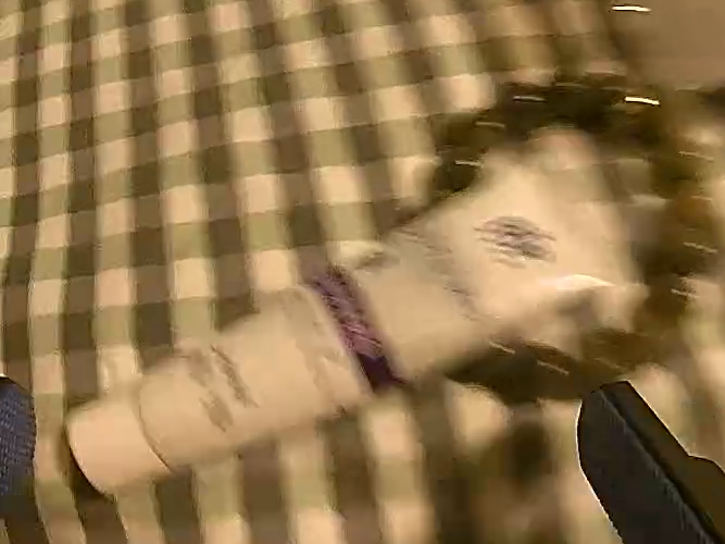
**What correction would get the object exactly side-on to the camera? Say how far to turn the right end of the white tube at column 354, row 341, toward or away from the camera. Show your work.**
Ends: right column 623, row 200; left column 75, row 461
Axis, left to right (right, down, forward): (0.90, -0.43, 0.06)
Result: 0°

